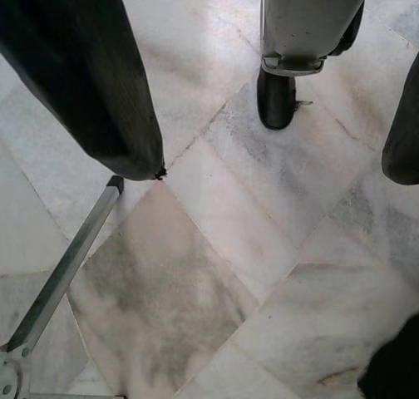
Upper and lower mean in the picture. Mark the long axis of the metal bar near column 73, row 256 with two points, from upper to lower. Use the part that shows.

column 120, row 177 and column 15, row 353

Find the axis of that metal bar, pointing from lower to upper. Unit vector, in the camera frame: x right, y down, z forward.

x=0.09, y=-0.57, z=0.82

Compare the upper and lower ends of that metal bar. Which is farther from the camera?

upper

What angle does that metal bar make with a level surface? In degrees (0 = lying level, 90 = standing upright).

58°

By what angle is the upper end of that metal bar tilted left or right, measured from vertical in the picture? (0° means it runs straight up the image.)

right by 31°

